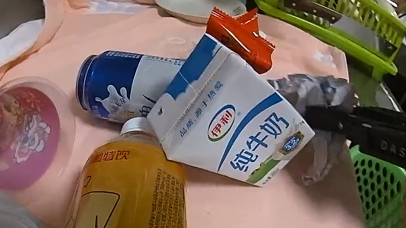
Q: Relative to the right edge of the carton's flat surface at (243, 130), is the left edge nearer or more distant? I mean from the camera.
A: nearer
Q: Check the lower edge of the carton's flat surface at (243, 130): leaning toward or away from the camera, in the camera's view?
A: away
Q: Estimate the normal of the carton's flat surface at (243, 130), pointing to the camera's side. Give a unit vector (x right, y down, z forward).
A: (0.43, 0.55, -0.72)
